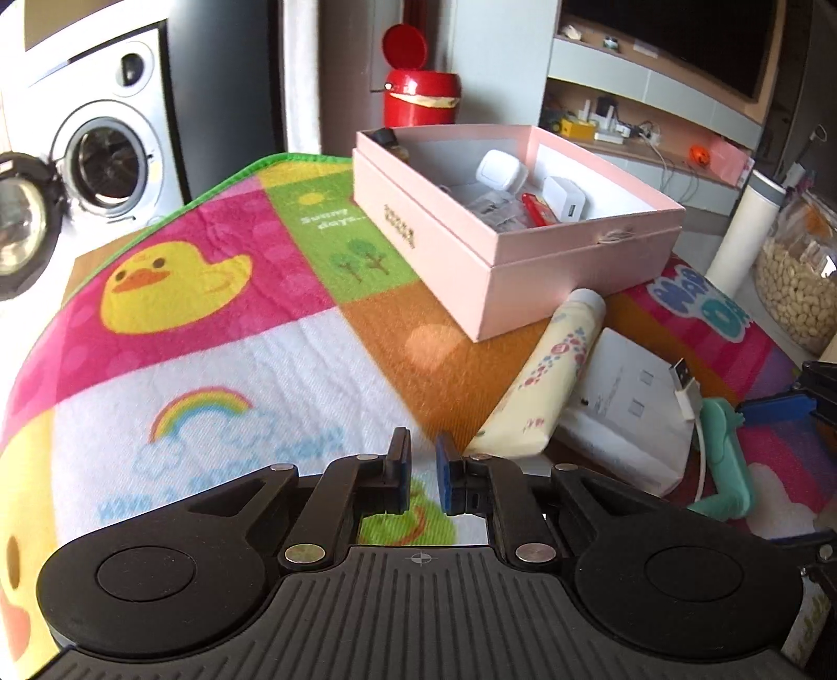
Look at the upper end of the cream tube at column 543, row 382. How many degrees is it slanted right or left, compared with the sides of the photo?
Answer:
30° right
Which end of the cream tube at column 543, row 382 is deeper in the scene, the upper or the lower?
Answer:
Upper
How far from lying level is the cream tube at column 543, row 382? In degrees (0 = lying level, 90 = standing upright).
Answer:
4°
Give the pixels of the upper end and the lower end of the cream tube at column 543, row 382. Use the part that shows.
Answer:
column 593, row 291 and column 487, row 471
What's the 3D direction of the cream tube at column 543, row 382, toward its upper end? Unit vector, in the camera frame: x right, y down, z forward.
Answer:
x=0.58, y=-0.58, z=0.57
